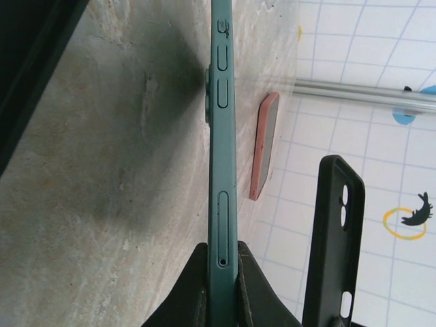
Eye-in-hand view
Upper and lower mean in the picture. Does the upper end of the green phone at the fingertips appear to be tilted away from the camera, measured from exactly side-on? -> yep
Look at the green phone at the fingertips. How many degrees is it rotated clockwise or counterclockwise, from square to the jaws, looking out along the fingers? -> 0 degrees
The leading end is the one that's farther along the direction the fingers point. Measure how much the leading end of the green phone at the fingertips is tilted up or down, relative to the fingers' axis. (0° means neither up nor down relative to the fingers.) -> up by 46 degrees
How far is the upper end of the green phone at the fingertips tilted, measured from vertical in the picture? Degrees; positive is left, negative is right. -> 0
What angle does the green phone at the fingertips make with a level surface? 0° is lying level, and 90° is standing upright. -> 17 degrees
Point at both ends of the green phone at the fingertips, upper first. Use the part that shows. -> (221, 0) and (223, 326)
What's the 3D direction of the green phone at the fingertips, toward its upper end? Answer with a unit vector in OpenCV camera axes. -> x=0.00, y=-0.96, z=0.28
